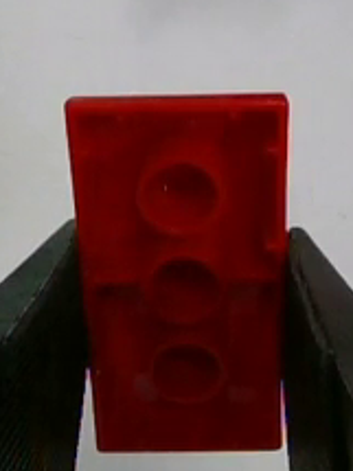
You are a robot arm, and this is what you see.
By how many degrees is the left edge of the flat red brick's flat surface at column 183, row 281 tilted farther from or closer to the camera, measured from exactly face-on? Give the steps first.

Normal (right, down, forward): [-0.05, 0.47, -0.88]
Result: 3° farther from the camera

